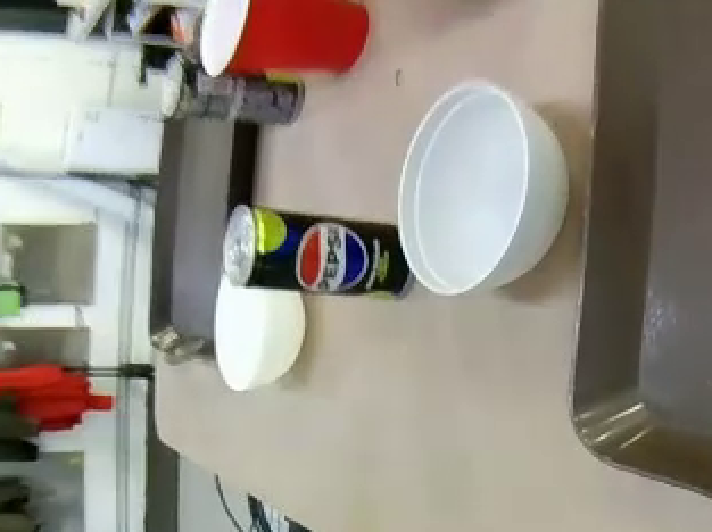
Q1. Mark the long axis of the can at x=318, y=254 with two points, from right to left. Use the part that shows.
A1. x=413, y=264 and x=223, y=247

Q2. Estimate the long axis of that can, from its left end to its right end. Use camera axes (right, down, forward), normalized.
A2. [0.90, 0.09, 0.43]

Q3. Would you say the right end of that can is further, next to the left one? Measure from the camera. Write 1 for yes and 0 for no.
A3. 1

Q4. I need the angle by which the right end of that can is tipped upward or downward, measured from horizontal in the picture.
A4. 5° downward.

